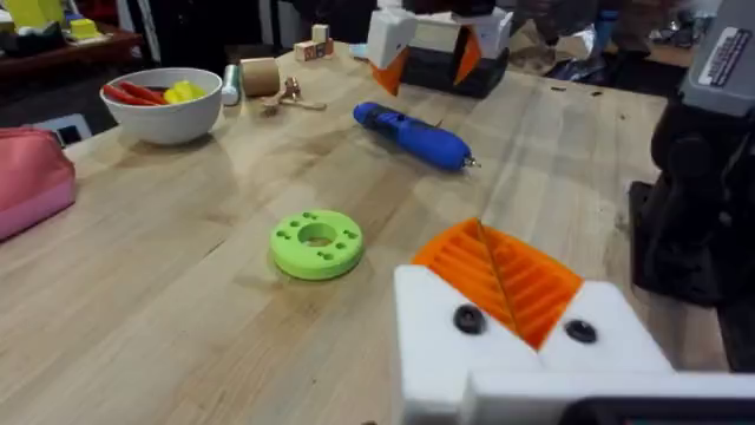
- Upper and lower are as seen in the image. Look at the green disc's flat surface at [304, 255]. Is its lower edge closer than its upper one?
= yes
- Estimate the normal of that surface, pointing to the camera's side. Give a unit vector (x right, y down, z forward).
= x=0.05, y=-0.81, z=-0.59
